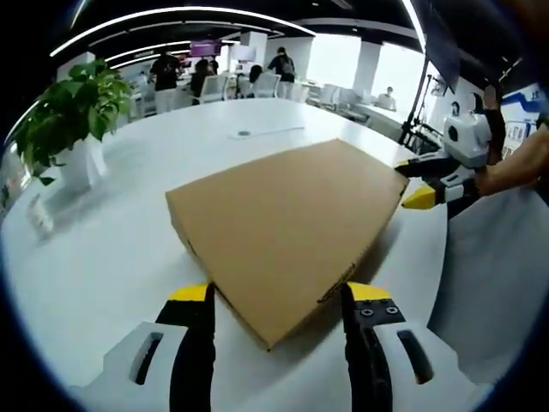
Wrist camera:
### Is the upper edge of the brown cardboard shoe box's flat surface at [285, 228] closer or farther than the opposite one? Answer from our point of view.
Farther

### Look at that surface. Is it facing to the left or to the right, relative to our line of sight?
To the right

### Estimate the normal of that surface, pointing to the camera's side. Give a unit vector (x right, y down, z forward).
[0.13, -0.71, -0.69]

